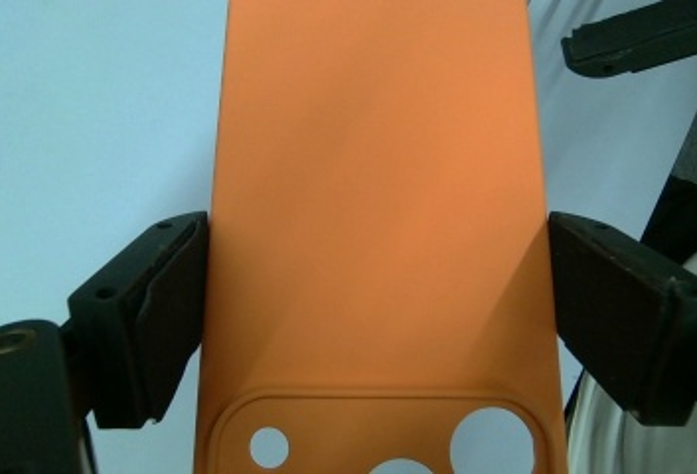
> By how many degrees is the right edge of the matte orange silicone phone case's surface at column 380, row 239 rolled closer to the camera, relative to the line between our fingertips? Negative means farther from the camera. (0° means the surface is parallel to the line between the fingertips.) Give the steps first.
Normal (right, down, forward): [0.00, -0.15, -0.99]
Line between the fingertips: [1.00, 0.00, 0.00]
Result: 0
